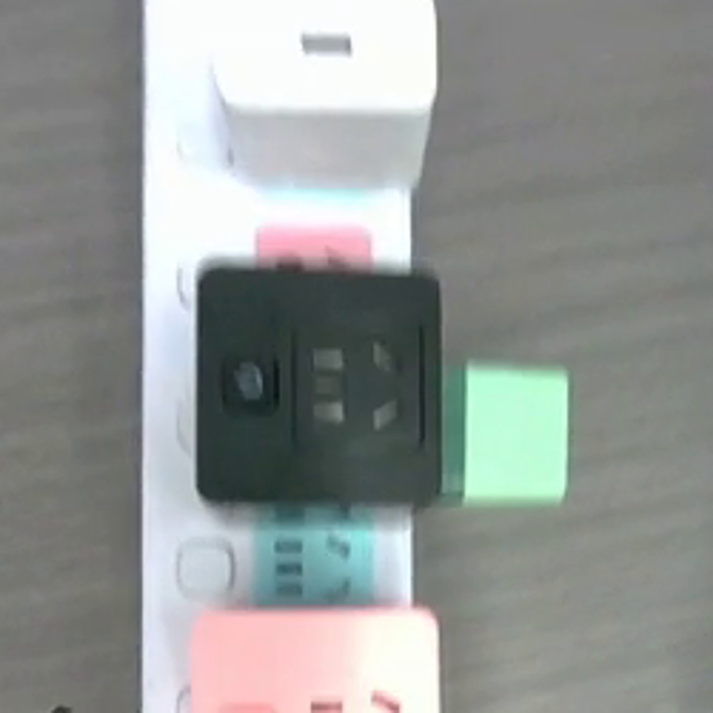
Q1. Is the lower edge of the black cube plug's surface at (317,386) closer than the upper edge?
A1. Yes

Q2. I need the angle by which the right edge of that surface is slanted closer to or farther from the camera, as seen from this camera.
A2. 2° farther

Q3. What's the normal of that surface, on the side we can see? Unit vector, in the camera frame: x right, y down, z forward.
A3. (0.07, -0.22, -0.97)

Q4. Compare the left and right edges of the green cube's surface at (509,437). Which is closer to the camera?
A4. Left

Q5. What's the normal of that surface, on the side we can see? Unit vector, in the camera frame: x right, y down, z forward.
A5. (0.09, -0.19, -0.98)

